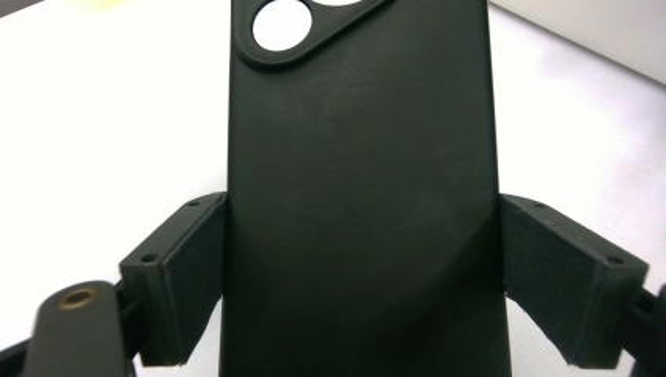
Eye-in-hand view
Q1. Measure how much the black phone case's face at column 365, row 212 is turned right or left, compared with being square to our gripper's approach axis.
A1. 6 degrees left.

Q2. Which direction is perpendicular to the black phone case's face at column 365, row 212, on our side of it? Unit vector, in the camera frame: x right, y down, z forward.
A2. (-0.09, -0.05, -0.99)

